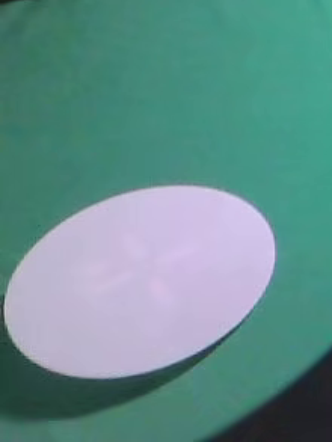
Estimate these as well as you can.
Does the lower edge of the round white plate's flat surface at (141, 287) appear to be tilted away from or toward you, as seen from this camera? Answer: toward
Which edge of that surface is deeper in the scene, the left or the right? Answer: left
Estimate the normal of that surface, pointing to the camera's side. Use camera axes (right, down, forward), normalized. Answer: [-0.21, -0.73, -0.65]
